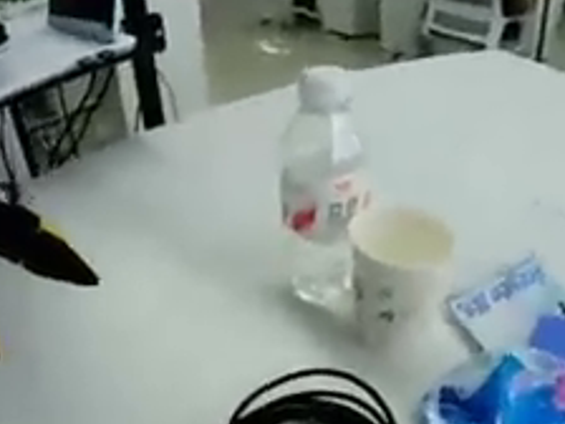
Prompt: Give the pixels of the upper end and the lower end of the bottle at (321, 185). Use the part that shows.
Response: (324, 66) and (317, 304)

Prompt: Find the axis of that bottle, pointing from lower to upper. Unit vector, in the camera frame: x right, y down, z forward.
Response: (-0.01, -0.92, -0.39)

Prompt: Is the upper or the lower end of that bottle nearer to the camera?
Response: upper

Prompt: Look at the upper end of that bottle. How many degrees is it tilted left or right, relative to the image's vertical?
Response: right by 2 degrees

